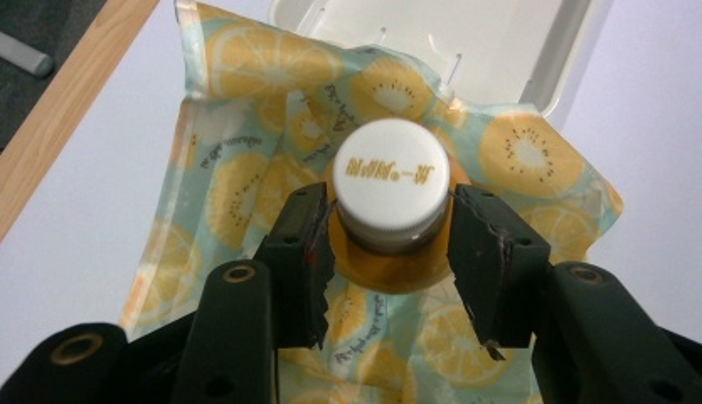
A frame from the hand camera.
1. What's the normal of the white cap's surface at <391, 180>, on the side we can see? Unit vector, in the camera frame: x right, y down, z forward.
x=-0.10, y=-0.23, z=-0.97
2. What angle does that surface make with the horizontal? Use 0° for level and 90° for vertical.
2 degrees
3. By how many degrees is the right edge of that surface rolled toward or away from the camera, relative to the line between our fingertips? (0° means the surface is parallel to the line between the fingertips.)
5 degrees toward
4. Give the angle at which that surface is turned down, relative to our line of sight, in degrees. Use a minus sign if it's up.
-17
